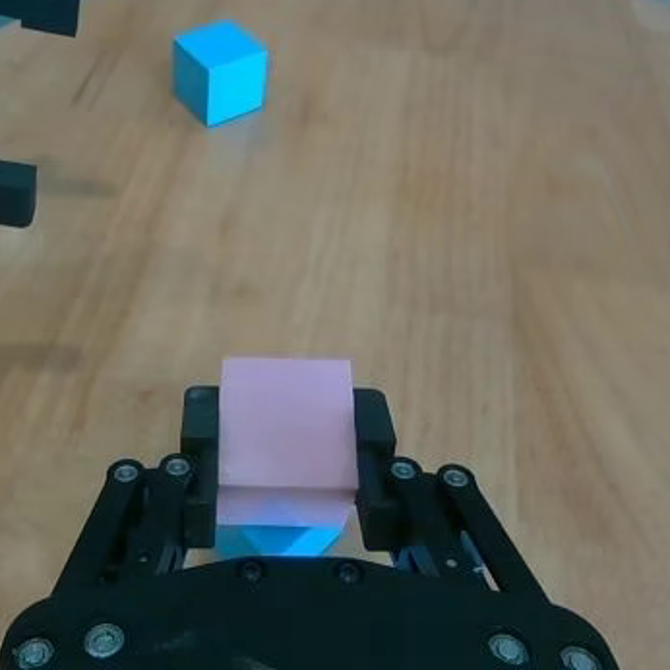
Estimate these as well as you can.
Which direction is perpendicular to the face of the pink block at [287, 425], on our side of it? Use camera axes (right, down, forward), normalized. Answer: x=0.16, y=-0.50, z=-0.85
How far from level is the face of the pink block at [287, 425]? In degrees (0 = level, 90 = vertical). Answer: 6°
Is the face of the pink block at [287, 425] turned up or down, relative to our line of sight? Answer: up
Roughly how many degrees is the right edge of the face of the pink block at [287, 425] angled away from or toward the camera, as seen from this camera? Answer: 7° away
